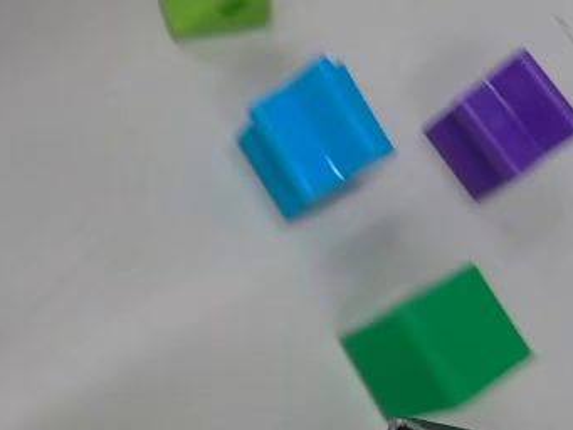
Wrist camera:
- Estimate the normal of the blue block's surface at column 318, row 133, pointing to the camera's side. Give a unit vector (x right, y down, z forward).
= x=-0.05, y=-0.13, z=-0.99
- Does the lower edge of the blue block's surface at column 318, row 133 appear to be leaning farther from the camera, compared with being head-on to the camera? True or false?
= False
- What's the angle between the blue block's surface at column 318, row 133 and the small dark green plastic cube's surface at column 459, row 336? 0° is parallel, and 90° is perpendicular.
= 27°
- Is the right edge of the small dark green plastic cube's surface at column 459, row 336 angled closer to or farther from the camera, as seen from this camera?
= Farther
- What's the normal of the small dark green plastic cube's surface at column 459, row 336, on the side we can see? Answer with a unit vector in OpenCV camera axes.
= x=0.32, y=-0.40, z=-0.86
